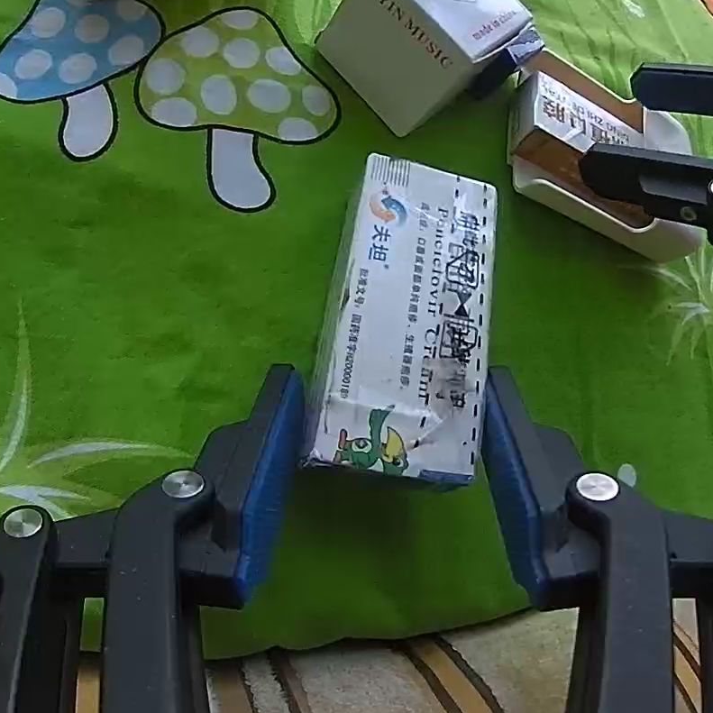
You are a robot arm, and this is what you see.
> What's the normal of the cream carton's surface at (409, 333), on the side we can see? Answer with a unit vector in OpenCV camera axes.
(0.22, -0.23, -0.95)
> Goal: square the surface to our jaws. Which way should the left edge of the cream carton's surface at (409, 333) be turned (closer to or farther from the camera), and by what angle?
Turn it 15 deg farther from the camera
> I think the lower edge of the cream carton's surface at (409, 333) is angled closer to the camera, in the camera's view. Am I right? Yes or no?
Yes
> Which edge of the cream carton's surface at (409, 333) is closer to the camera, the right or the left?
Left
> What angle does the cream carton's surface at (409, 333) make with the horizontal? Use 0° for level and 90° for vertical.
10 deg
